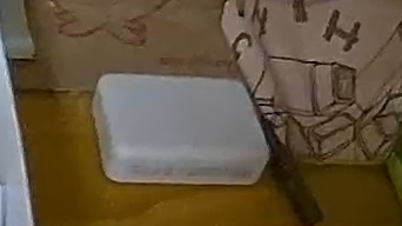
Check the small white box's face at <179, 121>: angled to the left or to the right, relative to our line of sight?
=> to the right
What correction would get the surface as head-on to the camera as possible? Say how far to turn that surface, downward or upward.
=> turn it downward by 42°
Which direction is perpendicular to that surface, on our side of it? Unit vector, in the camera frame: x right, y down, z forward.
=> (0.31, -0.65, -0.69)
